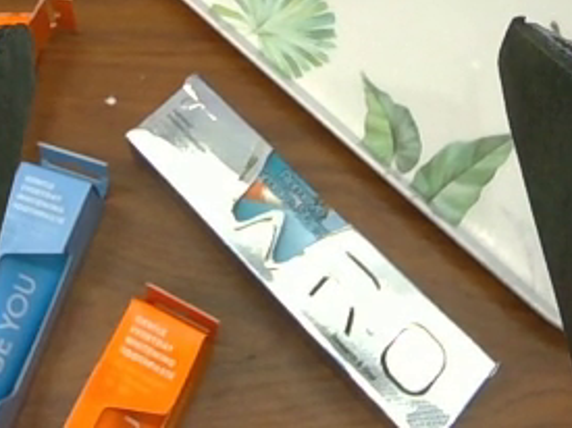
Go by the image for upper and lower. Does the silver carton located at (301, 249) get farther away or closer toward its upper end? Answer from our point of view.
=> Farther away.
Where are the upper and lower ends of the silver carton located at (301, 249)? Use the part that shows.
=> (160, 100) and (461, 417)
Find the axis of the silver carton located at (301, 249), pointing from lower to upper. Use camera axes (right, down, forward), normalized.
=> (-0.70, -0.69, 0.18)
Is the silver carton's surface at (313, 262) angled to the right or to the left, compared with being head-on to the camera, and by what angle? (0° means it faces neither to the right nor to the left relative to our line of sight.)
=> To the right by 3°.
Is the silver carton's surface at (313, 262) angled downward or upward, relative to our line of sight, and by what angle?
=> Upward by 13°.
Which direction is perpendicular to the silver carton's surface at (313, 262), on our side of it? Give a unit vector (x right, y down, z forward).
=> (0.03, -0.27, -0.96)
